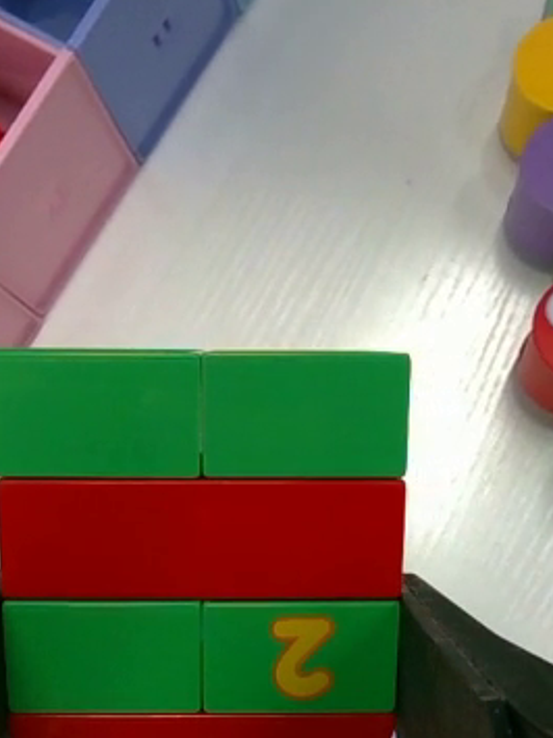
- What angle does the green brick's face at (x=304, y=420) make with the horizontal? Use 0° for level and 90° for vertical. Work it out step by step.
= Normal (right, down, forward): [0.08, 0.04, -1.00]
Up: [-0.13, -0.26, -0.96]
Result: 21 degrees
